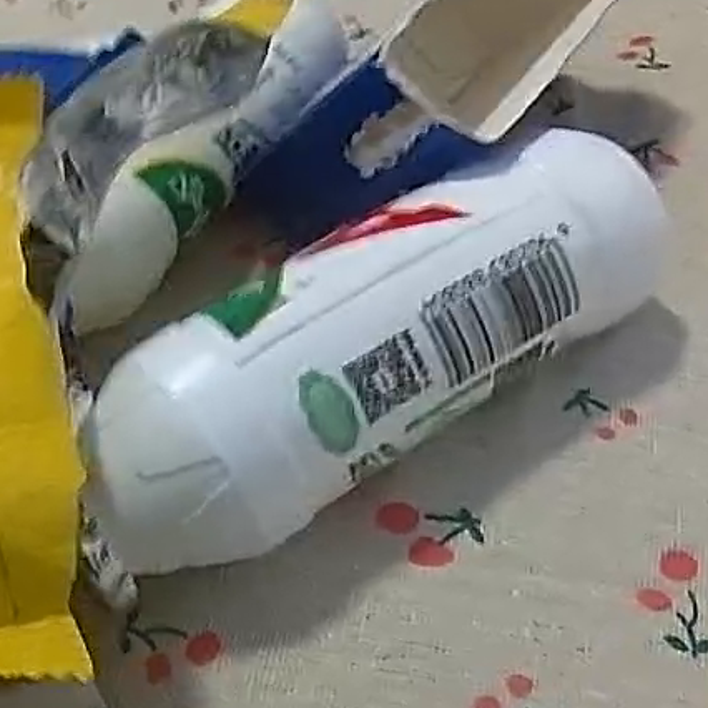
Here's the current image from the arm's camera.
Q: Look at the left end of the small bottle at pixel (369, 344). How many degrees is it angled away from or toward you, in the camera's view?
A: Toward by 25 deg
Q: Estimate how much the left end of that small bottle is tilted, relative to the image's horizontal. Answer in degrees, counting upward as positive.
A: -32
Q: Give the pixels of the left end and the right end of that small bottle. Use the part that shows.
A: (95, 528) and (653, 182)
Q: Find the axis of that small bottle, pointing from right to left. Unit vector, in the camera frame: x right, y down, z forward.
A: [-0.77, 0.51, -0.37]
